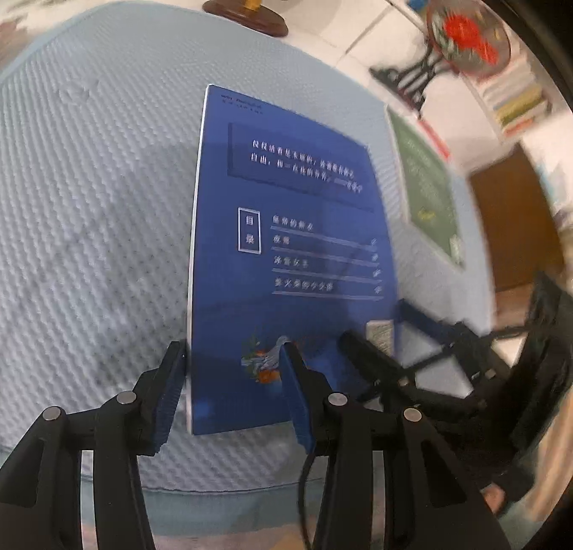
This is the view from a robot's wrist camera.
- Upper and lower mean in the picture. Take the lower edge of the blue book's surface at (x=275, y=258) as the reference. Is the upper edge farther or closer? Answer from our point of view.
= farther
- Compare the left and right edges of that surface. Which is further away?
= right
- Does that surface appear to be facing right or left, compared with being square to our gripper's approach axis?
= right
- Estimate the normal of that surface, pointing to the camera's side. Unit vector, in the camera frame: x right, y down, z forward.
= [0.46, -0.21, -0.86]
